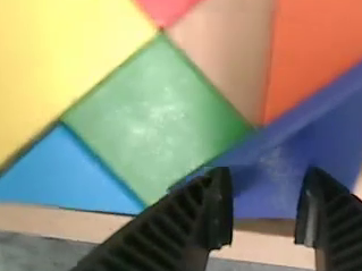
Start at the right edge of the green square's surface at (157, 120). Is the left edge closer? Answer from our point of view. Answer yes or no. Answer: no
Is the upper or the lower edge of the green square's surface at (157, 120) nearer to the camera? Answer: the upper edge
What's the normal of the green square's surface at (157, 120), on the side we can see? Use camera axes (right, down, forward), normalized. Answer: [-0.25, 0.42, -0.87]
